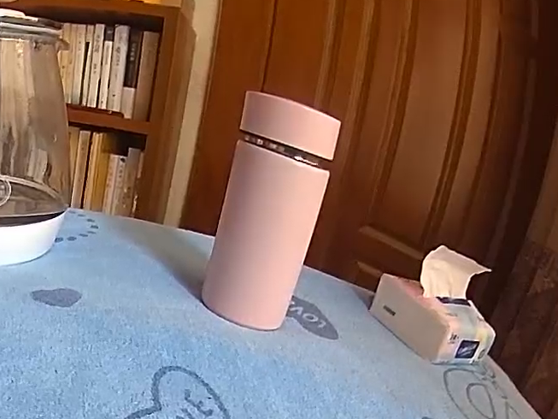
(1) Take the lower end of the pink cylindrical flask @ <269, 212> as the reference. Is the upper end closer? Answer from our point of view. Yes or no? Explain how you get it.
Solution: Ends: upper <295, 101>; lower <236, 325>
Axis, lower to upper (right, down, forward): [0.30, -0.94, -0.16]
Result: yes
